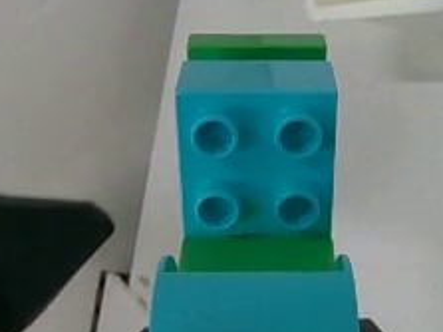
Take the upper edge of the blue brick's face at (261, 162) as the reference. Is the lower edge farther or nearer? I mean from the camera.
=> Farther
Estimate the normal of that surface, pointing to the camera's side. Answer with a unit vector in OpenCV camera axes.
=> [-0.01, 0.23, -0.97]
